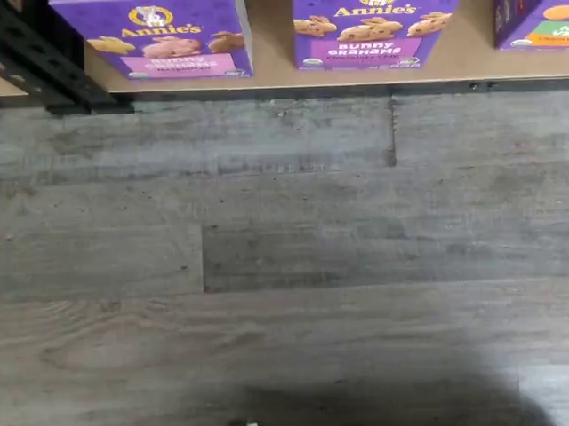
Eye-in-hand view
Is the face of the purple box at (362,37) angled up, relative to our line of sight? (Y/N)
N
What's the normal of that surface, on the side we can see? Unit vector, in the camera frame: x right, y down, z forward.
(0.01, 1.00, -0.09)
